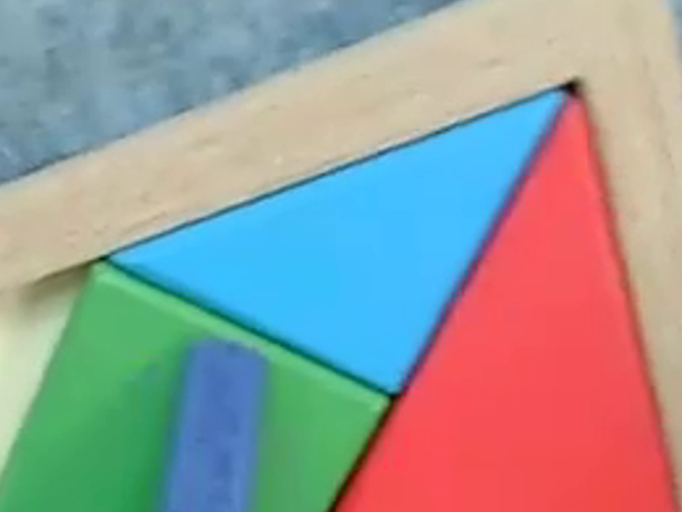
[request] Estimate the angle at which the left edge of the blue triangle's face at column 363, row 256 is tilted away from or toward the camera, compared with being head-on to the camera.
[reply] 10 deg toward.
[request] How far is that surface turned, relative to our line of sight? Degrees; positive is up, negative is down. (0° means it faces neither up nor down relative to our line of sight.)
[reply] -9
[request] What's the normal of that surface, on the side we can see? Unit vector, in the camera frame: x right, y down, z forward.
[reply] x=0.16, y=0.15, z=-0.98
